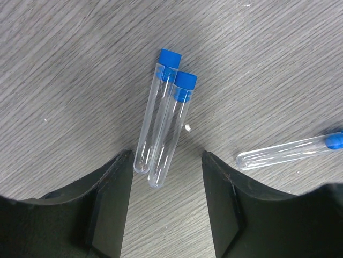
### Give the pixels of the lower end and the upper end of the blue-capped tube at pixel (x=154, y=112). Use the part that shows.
(x=139, y=173) and (x=170, y=50)

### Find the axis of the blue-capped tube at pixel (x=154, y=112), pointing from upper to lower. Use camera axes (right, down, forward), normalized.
[-0.27, 0.88, 0.39]

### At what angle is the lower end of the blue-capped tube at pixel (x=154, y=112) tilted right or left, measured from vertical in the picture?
Left by 14 degrees.

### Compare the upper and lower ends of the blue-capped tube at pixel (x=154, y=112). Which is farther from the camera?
The lower end.

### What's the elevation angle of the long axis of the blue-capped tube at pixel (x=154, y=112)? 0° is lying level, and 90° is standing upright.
4 degrees.

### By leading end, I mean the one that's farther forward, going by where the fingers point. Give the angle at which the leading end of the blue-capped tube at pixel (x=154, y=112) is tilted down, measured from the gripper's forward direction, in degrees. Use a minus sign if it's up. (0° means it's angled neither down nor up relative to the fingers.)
-64

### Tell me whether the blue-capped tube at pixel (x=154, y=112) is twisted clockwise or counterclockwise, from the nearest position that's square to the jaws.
Clockwise.

